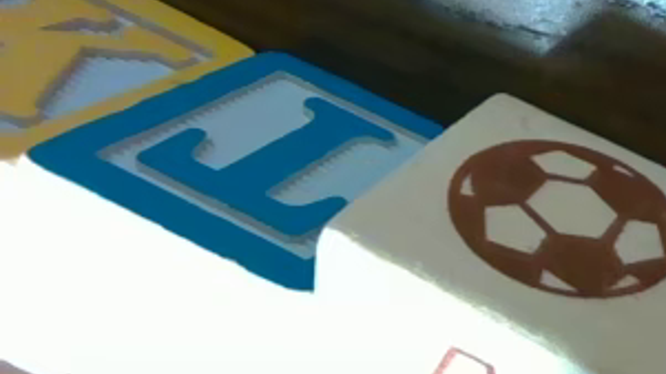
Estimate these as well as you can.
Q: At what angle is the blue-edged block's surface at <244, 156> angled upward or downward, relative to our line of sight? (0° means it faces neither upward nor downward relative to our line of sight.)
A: up by 49°
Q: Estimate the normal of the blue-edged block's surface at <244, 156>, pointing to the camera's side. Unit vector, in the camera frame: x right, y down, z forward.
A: [-0.03, -0.73, -0.69]
